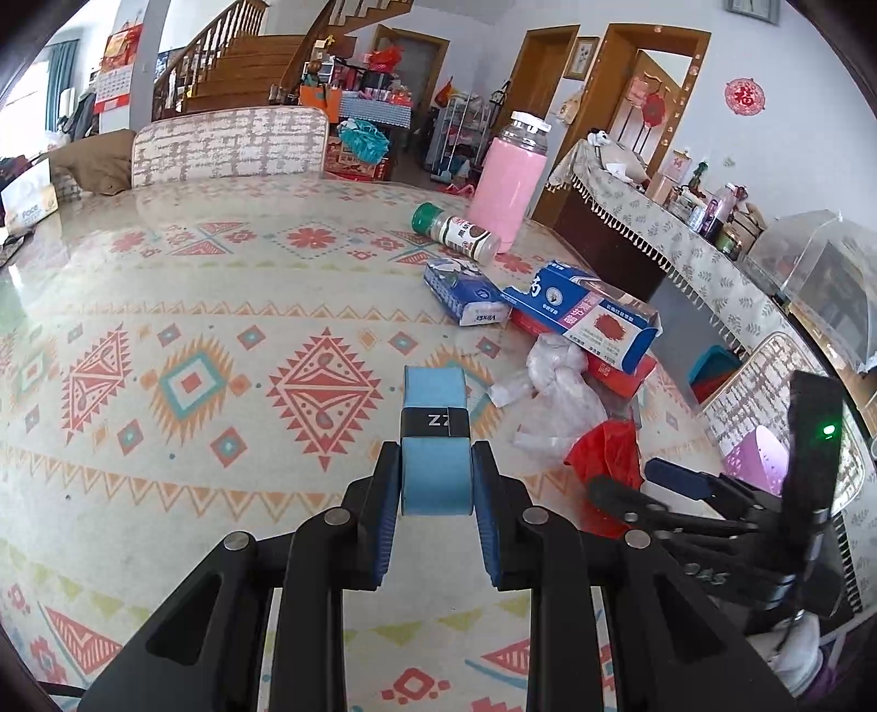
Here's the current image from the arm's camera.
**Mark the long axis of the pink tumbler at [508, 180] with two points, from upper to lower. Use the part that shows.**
[533, 115] and [484, 246]

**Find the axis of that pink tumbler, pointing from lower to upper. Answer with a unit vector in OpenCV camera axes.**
x=0.26, y=-0.72, z=-0.64

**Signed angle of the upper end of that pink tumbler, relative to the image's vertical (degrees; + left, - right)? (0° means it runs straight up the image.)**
-20

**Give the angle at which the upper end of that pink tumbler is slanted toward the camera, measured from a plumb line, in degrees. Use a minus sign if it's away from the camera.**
-2

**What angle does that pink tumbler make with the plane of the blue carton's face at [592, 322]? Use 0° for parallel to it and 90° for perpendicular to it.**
4 degrees

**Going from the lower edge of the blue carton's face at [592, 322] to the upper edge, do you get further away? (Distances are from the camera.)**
No

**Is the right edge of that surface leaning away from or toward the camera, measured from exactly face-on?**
Toward

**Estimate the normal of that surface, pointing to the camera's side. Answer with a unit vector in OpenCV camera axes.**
x=-0.75, y=0.33, z=-0.57

